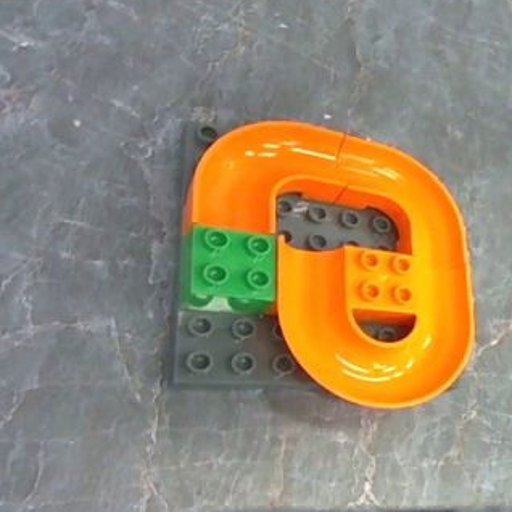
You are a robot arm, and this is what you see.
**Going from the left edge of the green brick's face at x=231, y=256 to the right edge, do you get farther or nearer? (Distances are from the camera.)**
Farther.

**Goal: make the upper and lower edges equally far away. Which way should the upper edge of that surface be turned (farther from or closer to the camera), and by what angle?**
Turn it closer to the camera by 25°.

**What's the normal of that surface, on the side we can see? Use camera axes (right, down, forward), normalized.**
(0.26, -0.41, -0.88)

